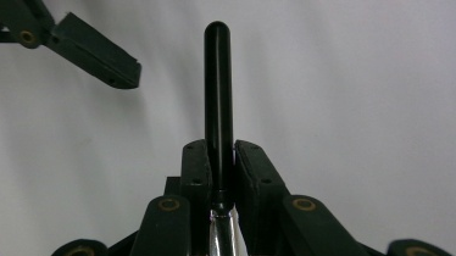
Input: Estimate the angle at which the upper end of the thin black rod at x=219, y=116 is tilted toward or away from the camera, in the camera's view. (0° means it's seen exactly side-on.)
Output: away by 10°
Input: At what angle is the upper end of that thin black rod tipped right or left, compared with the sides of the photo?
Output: left by 2°
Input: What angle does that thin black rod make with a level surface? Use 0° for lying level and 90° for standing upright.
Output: 4°
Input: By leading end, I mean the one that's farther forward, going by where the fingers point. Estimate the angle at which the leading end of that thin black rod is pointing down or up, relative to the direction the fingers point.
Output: up by 70°
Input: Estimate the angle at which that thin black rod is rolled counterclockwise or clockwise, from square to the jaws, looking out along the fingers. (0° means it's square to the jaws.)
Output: counterclockwise by 2°
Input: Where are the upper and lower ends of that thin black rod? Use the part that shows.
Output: x=216, y=22 and x=221, y=205
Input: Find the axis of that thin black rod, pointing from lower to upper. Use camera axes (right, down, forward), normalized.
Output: (-0.03, -0.99, 0.11)
